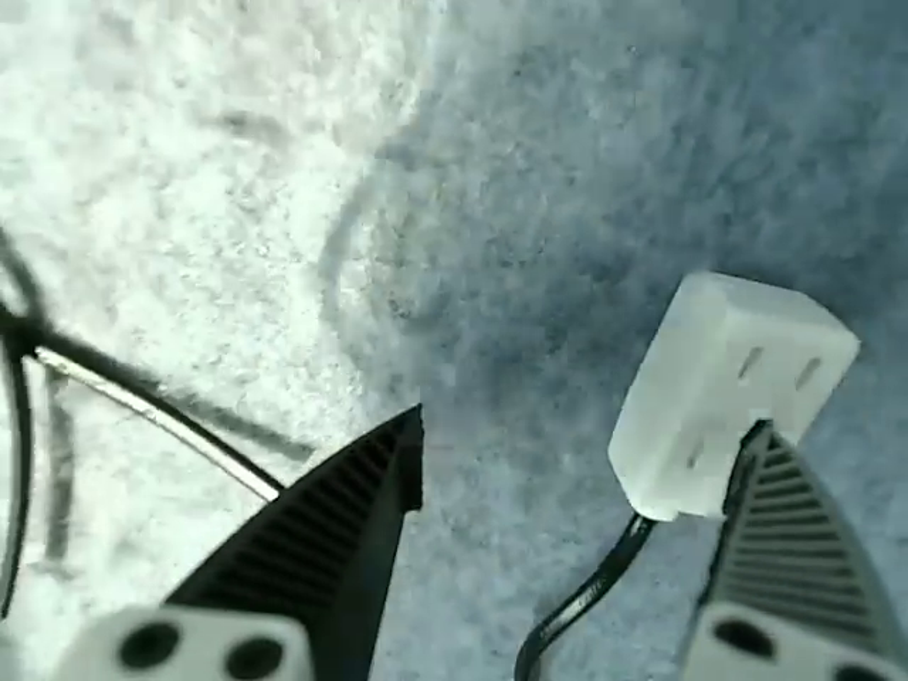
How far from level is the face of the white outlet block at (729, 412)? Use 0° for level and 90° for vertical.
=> 2 deg
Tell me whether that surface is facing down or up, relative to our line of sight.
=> down
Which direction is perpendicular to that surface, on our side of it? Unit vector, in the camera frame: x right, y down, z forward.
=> x=0.05, y=0.50, z=-0.86
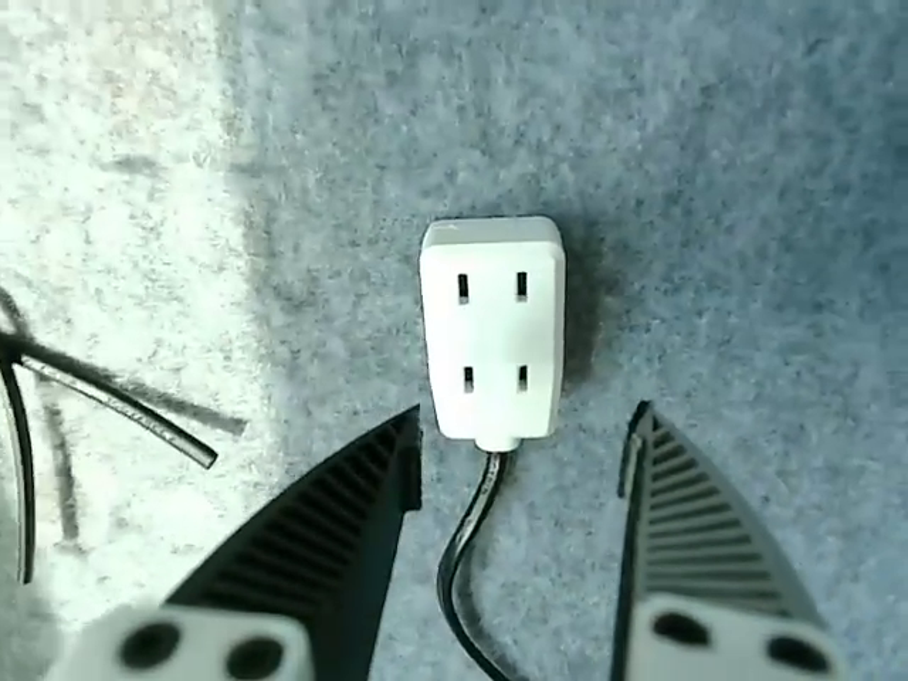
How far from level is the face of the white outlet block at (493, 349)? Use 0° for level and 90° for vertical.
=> 3 deg
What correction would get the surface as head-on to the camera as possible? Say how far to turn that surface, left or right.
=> 0 deg
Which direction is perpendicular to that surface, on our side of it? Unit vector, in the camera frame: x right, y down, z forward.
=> x=-0.06, y=0.43, z=-0.90
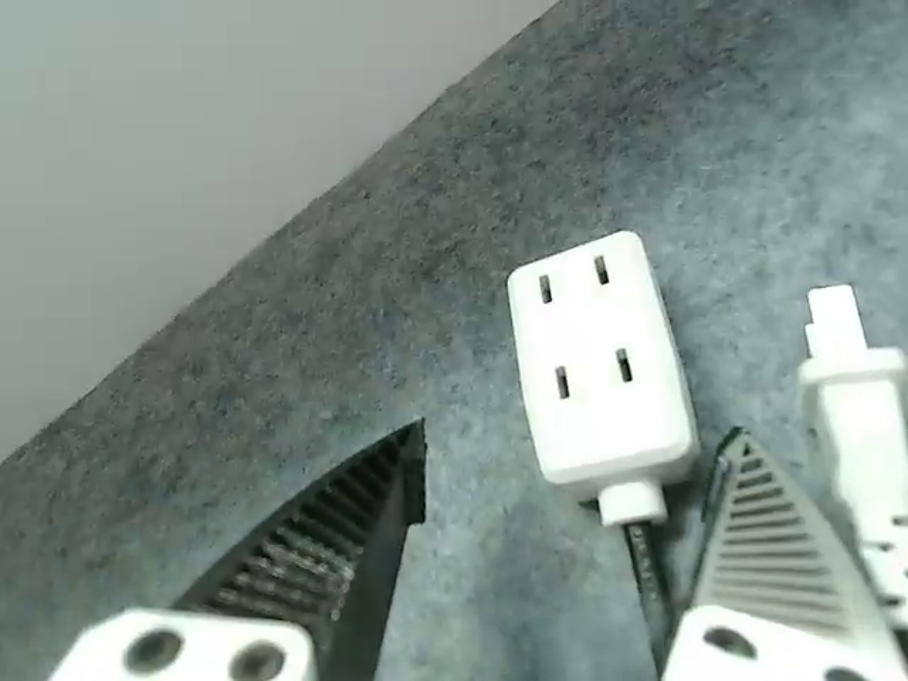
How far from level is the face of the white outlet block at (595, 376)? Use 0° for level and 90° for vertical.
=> 3 deg
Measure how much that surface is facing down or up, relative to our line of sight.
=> up by 23 deg
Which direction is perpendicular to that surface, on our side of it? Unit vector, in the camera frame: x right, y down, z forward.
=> x=-0.42, y=-0.43, z=-0.80
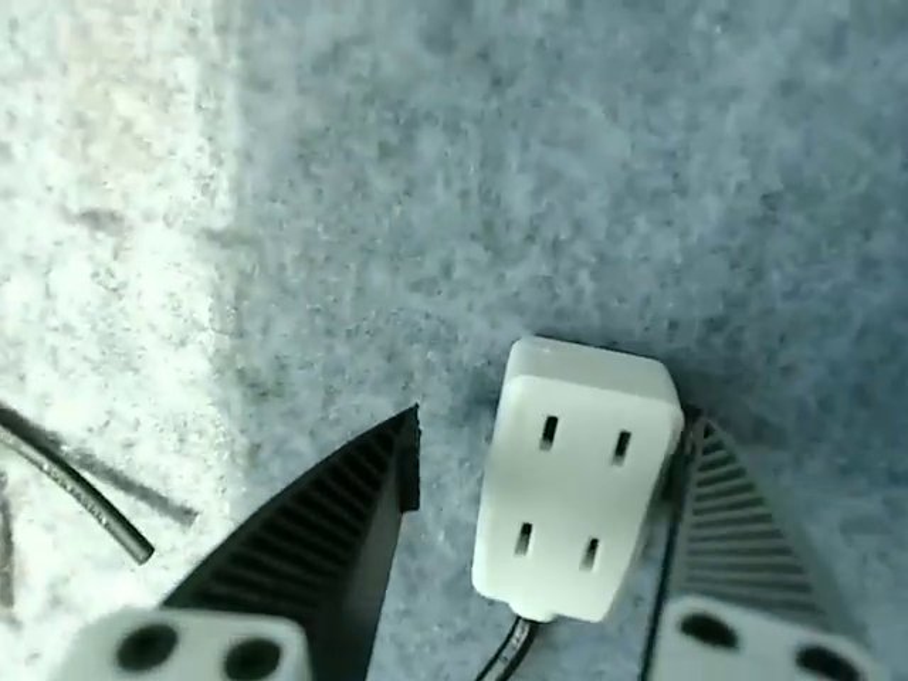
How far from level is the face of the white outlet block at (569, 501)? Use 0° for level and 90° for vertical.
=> 2 deg
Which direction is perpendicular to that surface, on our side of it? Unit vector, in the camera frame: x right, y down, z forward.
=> x=-0.19, y=0.36, z=-0.91
